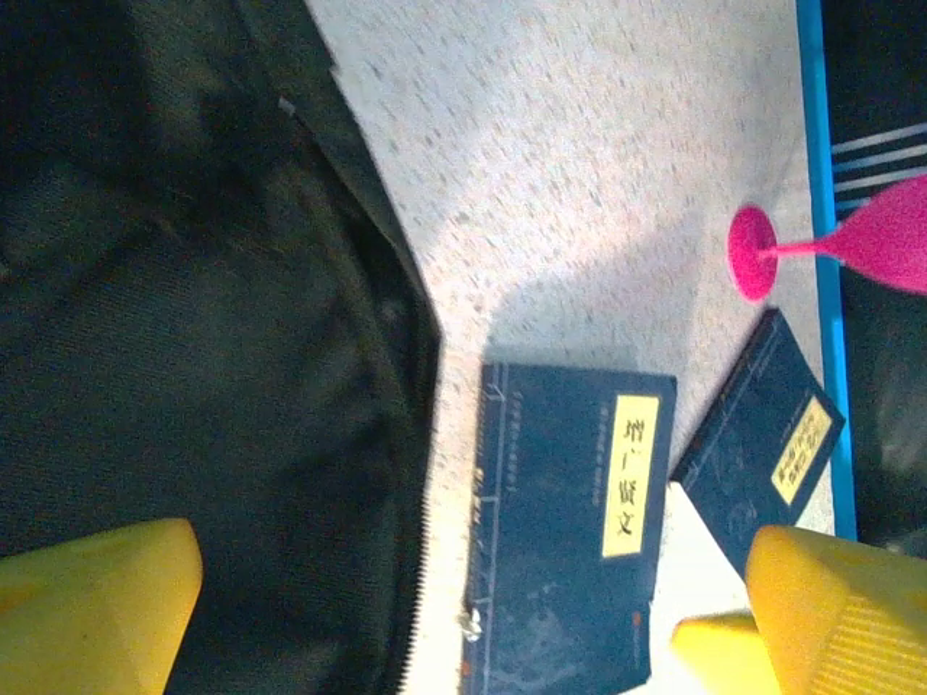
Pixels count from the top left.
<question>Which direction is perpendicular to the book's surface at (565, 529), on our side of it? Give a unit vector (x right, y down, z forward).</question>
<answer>[0.54, 0.00, -0.84]</answer>
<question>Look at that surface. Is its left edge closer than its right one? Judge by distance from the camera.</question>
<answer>yes</answer>
